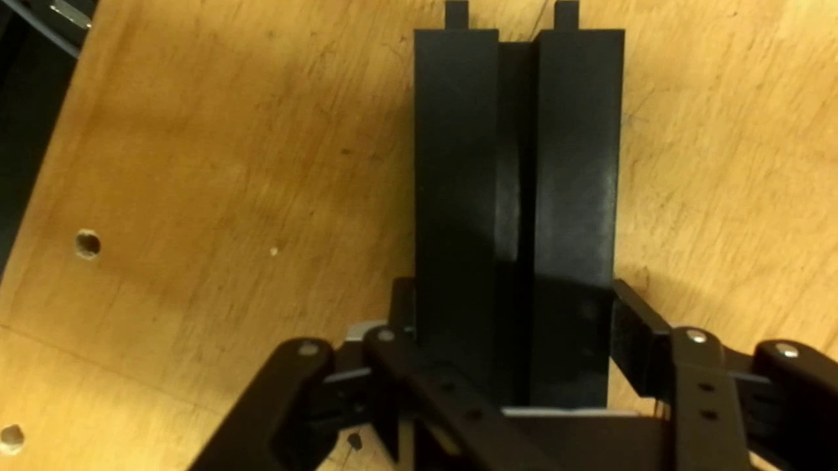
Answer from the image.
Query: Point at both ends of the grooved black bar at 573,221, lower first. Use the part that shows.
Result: 569,409 and 578,27
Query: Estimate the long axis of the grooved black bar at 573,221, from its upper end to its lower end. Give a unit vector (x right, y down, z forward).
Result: [0.02, 0.99, 0.14]
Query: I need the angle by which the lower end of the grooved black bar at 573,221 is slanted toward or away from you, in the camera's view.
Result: 7° away from me.
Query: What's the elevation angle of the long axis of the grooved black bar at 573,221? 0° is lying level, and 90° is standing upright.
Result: 3°.
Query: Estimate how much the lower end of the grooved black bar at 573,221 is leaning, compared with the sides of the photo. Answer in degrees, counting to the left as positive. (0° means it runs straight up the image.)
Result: 1
